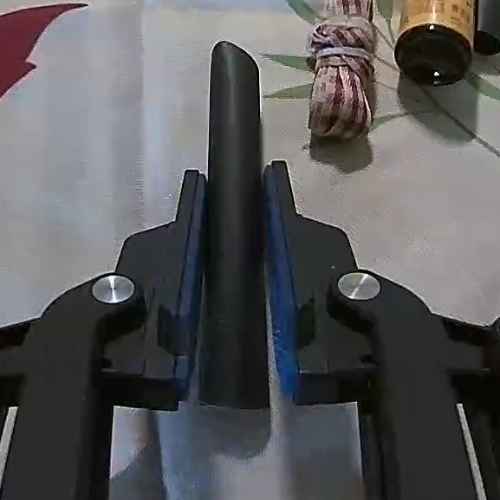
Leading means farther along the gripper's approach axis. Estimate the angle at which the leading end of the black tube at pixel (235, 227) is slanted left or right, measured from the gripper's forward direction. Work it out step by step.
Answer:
Ends: upper (235, 41); lower (234, 409)
Axis, lower to upper (right, down, forward): (-0.01, -0.91, 0.41)
Fingers: (-0.04, -0.59, 0.80)
Result: 1° right
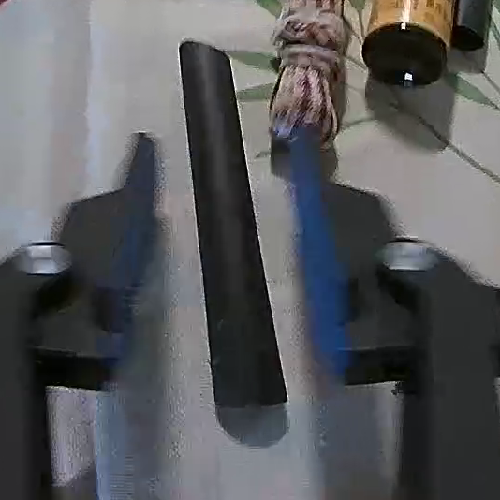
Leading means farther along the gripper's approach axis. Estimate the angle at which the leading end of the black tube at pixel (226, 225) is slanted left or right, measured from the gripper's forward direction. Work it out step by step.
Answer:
Ends: upper (201, 39); lower (253, 408)
Axis, lower to upper (right, down, forward): (-0.15, -0.93, 0.33)
Fingers: (-0.05, -0.64, 0.77)
Result: 8° left
